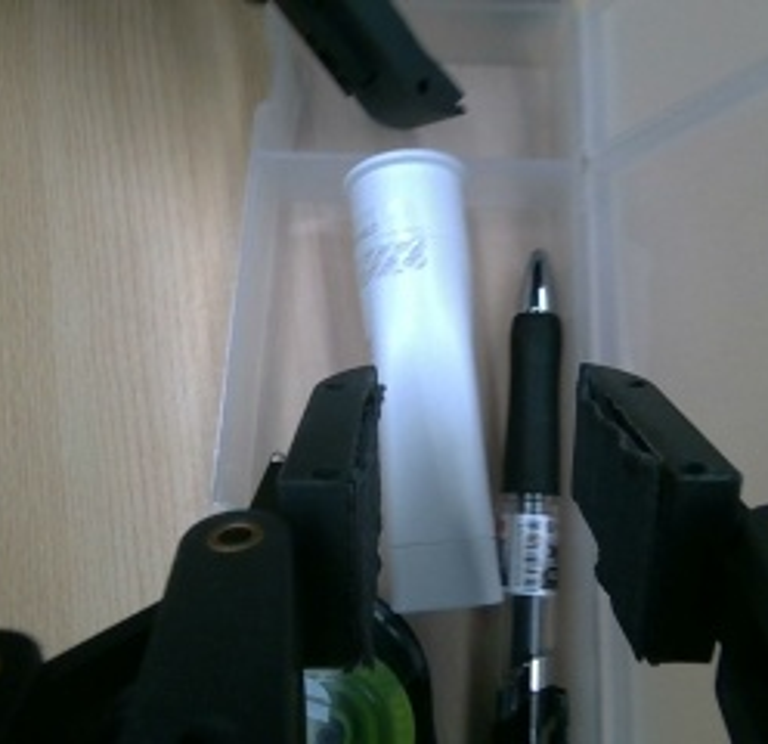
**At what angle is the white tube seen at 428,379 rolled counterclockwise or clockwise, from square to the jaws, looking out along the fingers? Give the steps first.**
Ends: upper 408,151; lower 447,608
Axis, lower to upper (right, down, forward): (-0.07, -0.98, 0.17)
Fingers: (0.05, -0.31, 0.95)
Result: Counterclockwise by 6°.

